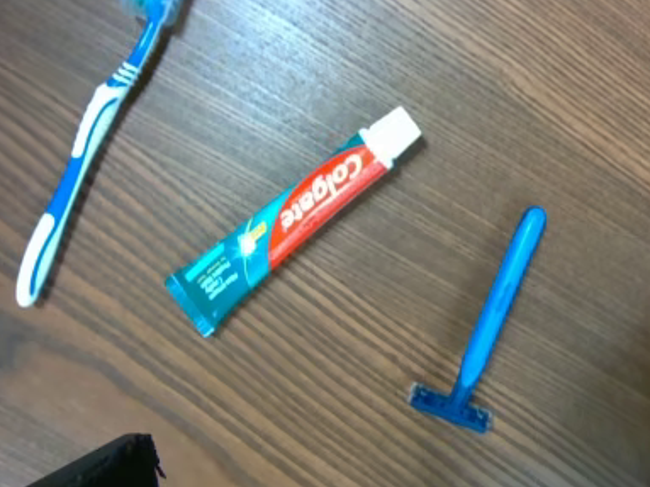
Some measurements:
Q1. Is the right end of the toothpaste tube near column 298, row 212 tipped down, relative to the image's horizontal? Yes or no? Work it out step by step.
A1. Ends: right column 411, row 118; left column 180, row 311
Result: No

